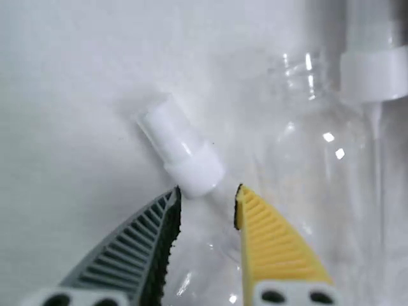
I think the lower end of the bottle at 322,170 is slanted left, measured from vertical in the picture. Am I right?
No
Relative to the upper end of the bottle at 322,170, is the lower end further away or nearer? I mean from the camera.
Further away
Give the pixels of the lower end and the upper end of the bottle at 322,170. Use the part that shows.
357,305 and 291,50
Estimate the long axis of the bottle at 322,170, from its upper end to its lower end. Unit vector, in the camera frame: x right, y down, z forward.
[0.35, 0.89, 0.30]
